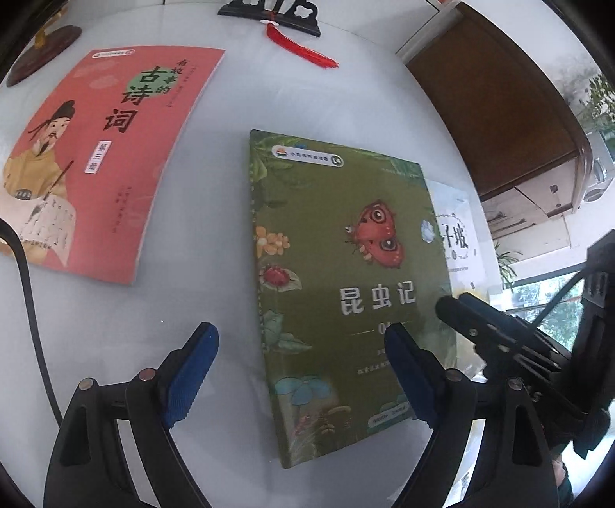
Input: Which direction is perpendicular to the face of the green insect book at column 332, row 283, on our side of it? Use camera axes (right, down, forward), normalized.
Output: (0.38, -0.25, -0.89)
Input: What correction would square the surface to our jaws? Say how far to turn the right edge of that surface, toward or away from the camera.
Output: Turn it 20° toward the camera.
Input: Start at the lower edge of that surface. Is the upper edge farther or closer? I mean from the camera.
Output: Farther.
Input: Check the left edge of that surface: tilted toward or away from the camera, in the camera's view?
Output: Toward the camera.
